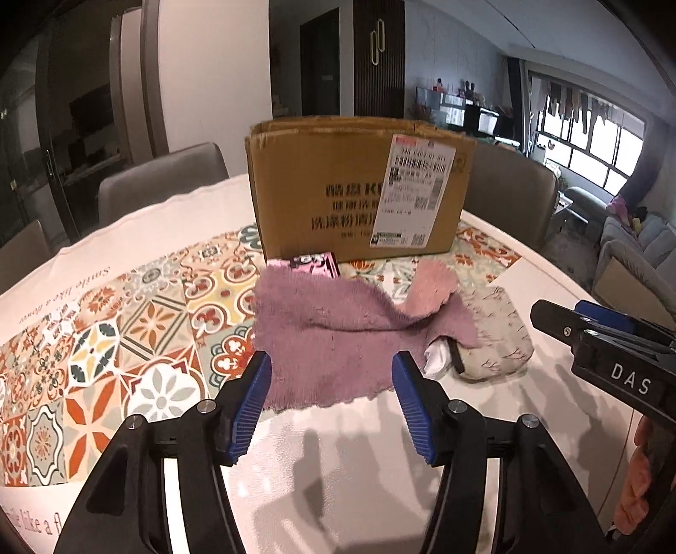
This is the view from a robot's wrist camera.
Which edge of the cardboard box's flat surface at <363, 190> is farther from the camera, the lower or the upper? The lower edge.
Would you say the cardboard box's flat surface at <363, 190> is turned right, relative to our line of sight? Yes.
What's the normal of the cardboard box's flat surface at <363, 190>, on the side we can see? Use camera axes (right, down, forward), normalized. x=0.20, y=0.63, z=-0.75
